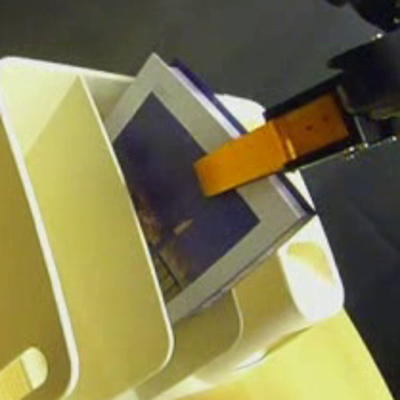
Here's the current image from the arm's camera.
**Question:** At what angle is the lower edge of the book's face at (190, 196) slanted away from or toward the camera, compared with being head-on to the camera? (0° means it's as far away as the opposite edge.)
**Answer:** 4 degrees toward

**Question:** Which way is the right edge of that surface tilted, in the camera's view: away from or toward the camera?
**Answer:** toward

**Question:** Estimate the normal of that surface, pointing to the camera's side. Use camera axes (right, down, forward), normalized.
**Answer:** [-0.62, -0.05, -0.78]

